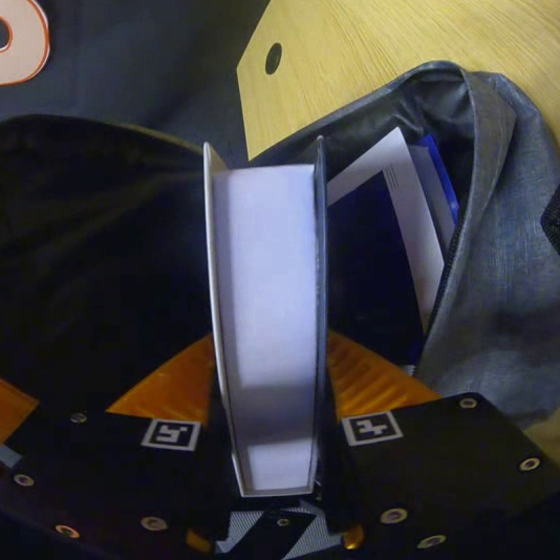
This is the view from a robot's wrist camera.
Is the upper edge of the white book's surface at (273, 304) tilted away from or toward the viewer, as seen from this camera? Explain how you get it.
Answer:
Normal (right, down, forward): (0.04, 0.15, -0.99)
Result: toward
